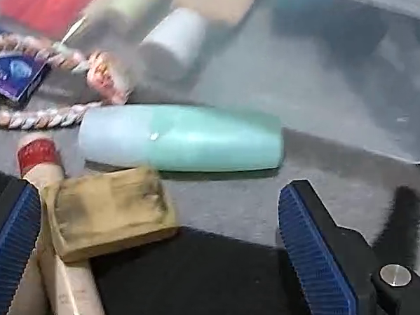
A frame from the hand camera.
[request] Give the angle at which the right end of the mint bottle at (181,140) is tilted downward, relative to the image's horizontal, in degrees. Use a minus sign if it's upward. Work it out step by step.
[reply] Ends: right (284,144); left (78,133)
Result: 3
